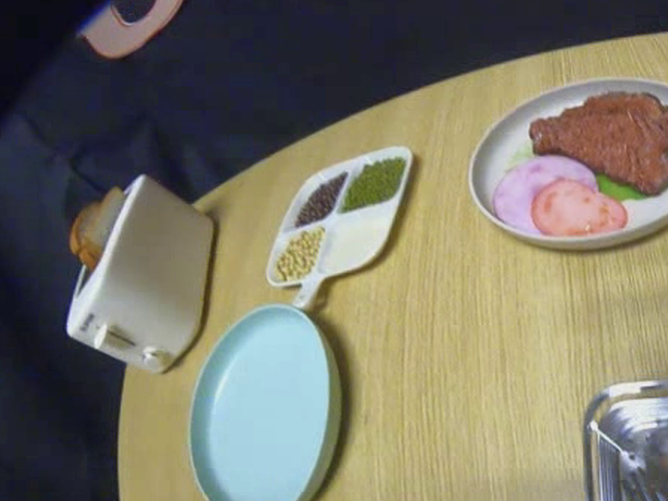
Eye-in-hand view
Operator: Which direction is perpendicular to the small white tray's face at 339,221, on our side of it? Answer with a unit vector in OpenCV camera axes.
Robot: (-0.63, -0.50, -0.59)
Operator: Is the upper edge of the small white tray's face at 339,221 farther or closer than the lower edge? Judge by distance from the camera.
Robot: Farther
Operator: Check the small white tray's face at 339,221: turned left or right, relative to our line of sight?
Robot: Left
